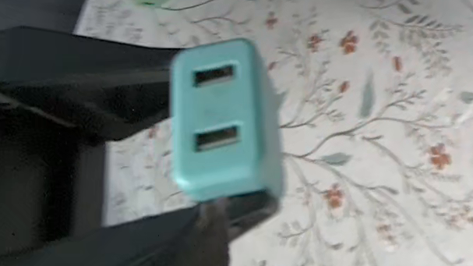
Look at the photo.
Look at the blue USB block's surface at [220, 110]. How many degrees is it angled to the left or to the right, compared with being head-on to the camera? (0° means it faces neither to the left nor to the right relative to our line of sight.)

to the left by 12 degrees

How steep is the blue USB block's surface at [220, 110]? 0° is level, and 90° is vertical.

44 degrees

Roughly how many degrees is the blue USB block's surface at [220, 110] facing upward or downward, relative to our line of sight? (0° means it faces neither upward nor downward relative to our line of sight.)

upward by 19 degrees

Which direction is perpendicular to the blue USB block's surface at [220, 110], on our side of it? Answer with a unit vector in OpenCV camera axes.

(-0.18, -0.28, -0.94)

